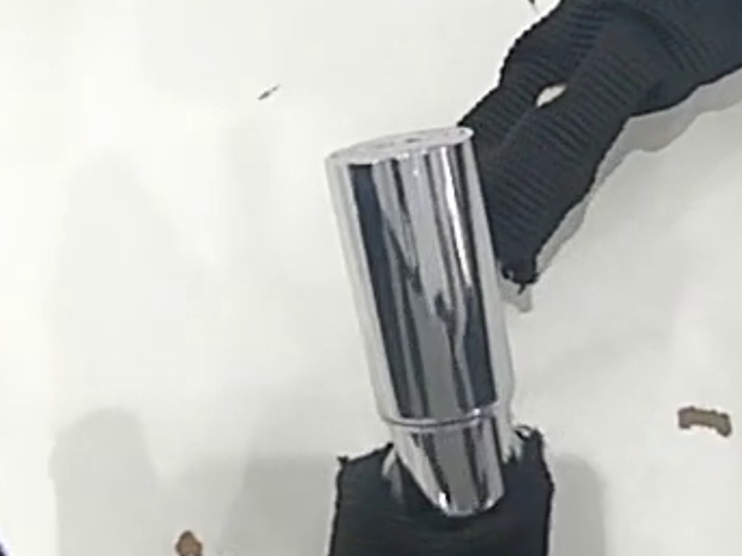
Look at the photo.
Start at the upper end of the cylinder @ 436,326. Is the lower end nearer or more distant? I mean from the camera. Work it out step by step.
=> Ends: lower 470,514; upper 402,136
Axis, upper to lower (right, down, forward): x=0.18, y=0.97, z=0.15
Result: more distant
